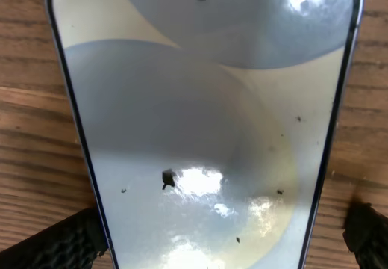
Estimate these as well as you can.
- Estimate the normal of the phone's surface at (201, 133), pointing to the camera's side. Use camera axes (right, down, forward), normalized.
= x=-0.09, y=0.39, z=-0.92
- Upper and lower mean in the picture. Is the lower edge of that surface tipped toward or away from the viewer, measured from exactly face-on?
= away from the viewer
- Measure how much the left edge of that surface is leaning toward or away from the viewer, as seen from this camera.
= away from the viewer by 3°
